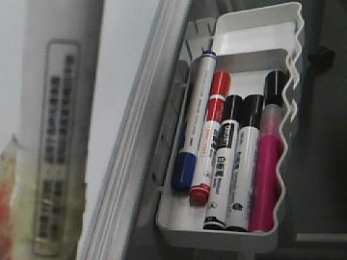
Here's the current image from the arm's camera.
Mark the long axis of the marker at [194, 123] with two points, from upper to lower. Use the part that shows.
[209, 50] and [180, 191]
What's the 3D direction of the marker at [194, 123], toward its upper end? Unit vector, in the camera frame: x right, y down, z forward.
(0.15, -0.75, 0.64)
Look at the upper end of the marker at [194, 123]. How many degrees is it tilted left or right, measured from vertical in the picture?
12° right
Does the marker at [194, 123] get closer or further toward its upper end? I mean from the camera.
further
